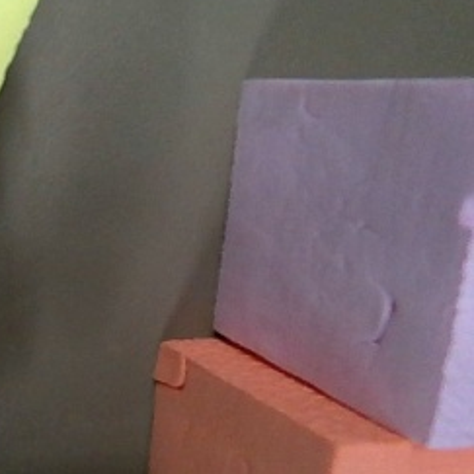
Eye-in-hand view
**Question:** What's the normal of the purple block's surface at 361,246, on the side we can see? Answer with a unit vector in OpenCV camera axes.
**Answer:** [-0.83, 0.00, -0.56]

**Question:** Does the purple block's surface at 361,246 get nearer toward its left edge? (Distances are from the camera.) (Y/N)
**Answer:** N

